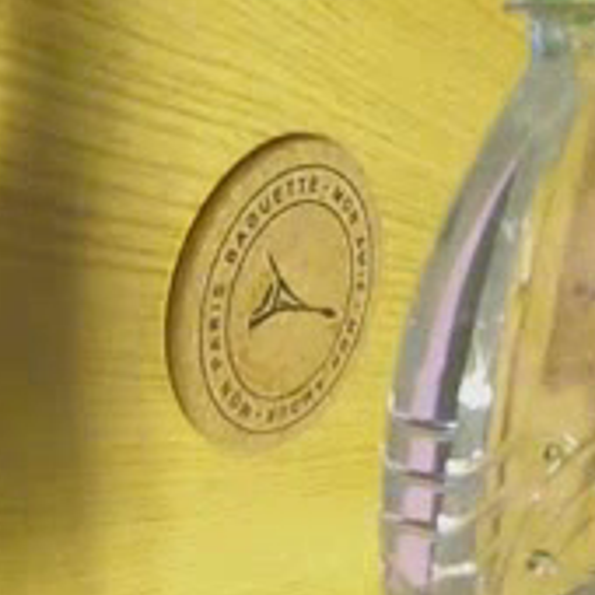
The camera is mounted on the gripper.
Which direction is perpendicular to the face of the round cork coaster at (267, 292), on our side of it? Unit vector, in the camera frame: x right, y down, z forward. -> (0.80, 0.12, -0.59)
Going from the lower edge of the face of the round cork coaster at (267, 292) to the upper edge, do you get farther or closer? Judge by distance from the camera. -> closer
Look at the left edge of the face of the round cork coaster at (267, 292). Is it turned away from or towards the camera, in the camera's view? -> towards
